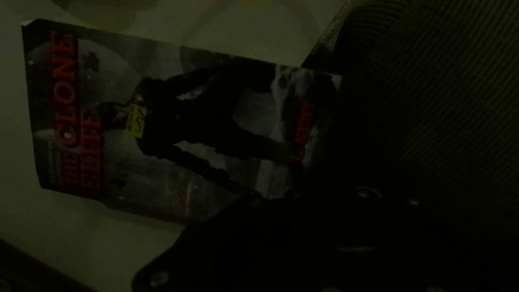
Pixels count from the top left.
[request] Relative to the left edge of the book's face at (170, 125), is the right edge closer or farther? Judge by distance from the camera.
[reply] closer
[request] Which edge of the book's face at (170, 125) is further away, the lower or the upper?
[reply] the lower edge
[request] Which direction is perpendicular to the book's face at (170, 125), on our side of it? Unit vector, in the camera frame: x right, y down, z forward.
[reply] [-0.12, 0.28, -0.95]
